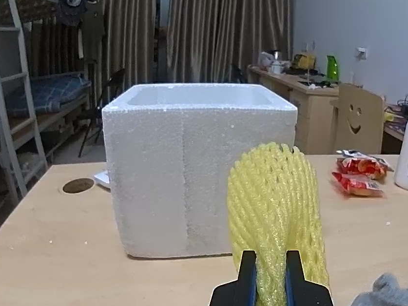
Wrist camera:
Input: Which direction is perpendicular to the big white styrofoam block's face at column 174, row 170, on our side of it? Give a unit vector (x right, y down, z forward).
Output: [0.04, 0.35, -0.94]
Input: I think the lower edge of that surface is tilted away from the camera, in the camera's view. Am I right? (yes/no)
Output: Yes
